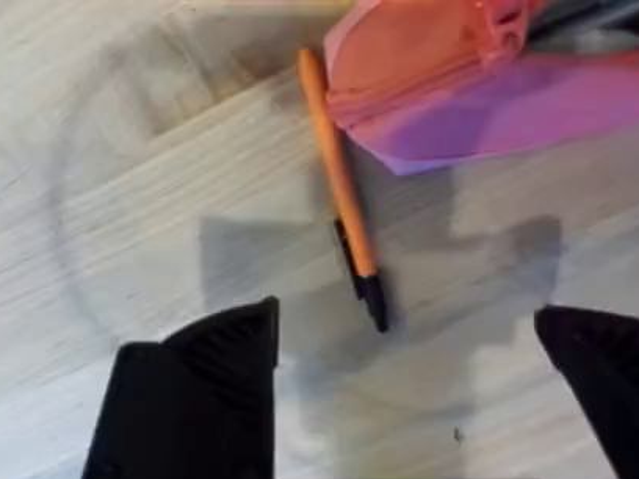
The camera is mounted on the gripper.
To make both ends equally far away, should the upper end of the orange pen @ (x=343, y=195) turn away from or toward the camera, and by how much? turn it 7° away from the camera
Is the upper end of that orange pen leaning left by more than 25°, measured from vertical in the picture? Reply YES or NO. NO
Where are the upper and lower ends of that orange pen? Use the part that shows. (x=303, y=49) and (x=381, y=332)
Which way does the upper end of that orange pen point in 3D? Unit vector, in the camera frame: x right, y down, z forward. x=-0.28, y=-0.94, z=-0.18
